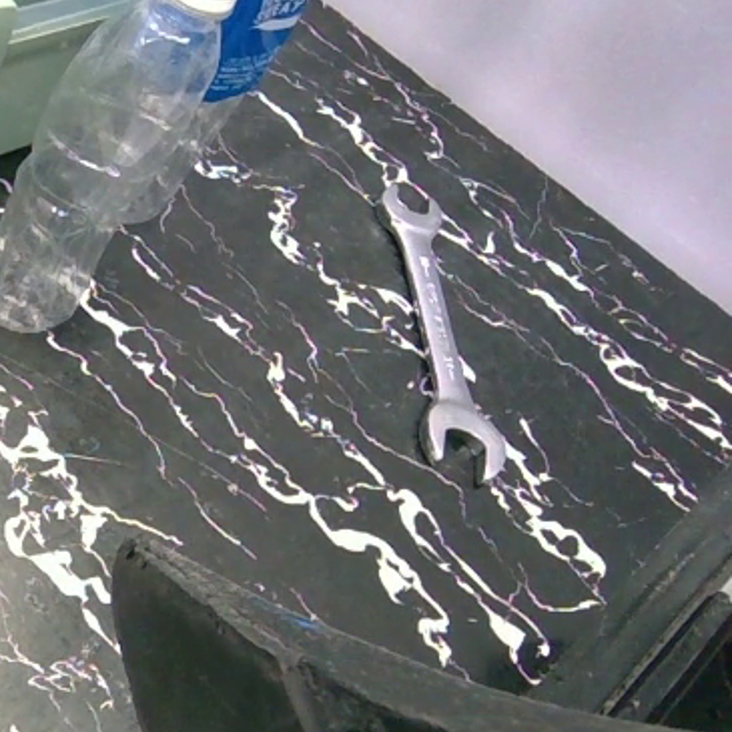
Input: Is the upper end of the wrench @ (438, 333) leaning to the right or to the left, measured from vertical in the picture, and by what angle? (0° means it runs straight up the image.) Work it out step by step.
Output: Ends: upper (404, 181); lower (470, 486)
Result: 12° to the left
